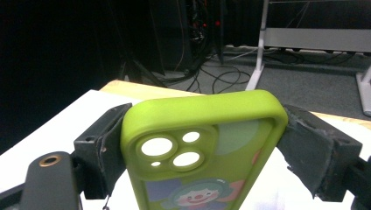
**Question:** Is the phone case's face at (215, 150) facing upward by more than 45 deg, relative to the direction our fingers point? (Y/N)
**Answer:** N

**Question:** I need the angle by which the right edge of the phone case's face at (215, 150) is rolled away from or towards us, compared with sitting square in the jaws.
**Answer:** 10 deg away

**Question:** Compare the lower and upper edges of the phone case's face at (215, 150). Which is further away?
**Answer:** lower

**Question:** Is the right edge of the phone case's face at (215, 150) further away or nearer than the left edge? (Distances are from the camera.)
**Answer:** further away

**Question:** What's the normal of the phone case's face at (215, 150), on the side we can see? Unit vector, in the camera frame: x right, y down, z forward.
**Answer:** (0.17, 0.62, -0.77)

